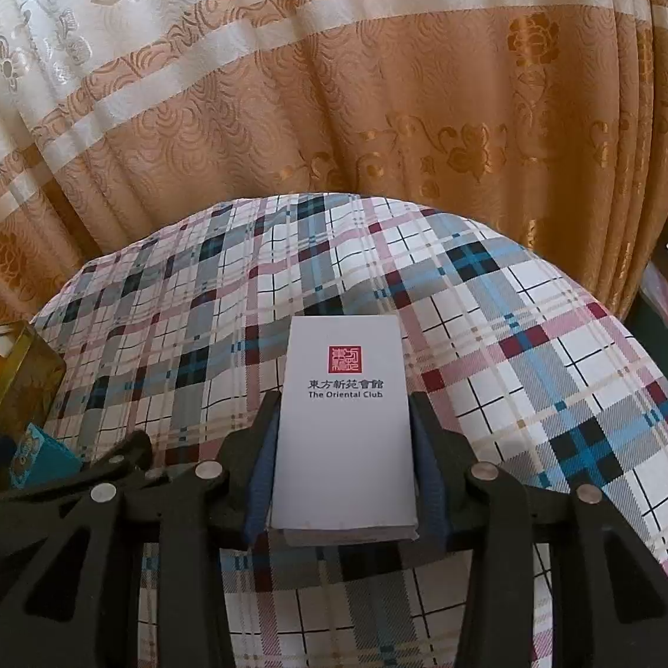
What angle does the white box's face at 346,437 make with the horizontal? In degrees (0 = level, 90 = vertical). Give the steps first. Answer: Normal (right, down, forward): x=-0.04, y=-0.60, z=-0.80
Up: x=-0.33, y=-0.59, z=-0.74
Result: 17°
